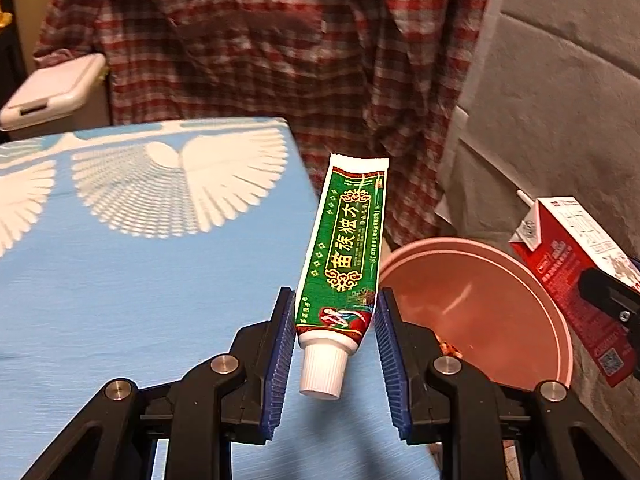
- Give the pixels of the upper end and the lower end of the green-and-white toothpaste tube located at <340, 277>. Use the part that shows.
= <362, 154> and <318, 398>
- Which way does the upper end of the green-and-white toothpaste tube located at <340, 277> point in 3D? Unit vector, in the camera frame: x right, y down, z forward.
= x=0.19, y=-0.78, z=0.59
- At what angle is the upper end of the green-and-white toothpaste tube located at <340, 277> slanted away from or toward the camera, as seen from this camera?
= away by 36 degrees
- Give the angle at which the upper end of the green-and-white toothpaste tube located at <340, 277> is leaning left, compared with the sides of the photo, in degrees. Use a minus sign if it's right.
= -10
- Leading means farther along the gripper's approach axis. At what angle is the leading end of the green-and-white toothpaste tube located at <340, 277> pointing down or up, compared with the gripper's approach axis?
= up by 32 degrees
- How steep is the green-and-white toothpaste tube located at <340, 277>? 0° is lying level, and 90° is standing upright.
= 6 degrees
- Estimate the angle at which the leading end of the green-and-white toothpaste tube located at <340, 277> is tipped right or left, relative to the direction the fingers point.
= right by 11 degrees
